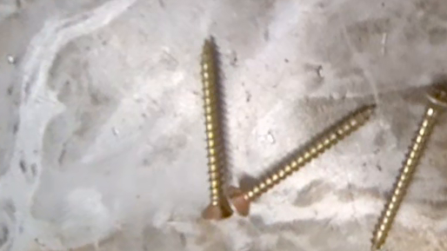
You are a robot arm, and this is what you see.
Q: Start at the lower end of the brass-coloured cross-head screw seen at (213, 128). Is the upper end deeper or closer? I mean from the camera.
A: Closer
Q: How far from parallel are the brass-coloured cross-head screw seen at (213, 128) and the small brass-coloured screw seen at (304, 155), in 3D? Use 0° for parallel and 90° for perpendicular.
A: 57 degrees
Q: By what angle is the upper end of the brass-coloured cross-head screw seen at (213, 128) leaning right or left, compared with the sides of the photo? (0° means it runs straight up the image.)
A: Left by 4 degrees
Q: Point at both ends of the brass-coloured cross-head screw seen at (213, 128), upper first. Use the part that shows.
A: (207, 37) and (220, 219)
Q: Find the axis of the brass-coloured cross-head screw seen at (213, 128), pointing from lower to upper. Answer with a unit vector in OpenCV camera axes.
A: x=-0.07, y=-0.98, z=-0.19
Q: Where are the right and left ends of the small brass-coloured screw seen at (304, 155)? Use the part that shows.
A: (374, 106) and (232, 206)
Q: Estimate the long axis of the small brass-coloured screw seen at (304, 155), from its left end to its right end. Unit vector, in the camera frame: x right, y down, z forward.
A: x=0.73, y=-0.53, z=-0.43
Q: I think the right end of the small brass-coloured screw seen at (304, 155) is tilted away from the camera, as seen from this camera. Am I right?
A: No
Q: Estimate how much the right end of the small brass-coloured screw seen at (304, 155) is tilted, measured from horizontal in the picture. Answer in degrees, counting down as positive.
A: -35
